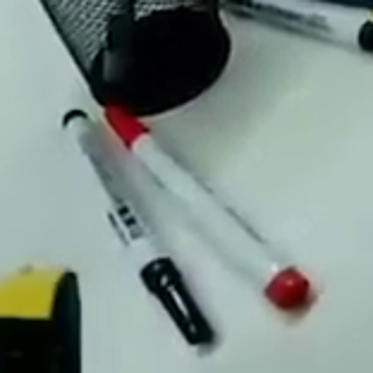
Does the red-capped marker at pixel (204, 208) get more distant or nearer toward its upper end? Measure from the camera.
More distant.
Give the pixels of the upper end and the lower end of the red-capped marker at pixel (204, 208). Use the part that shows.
(108, 104) and (306, 306)
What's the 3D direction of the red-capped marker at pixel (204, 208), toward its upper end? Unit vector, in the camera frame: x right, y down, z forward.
[-0.55, -0.58, 0.60]
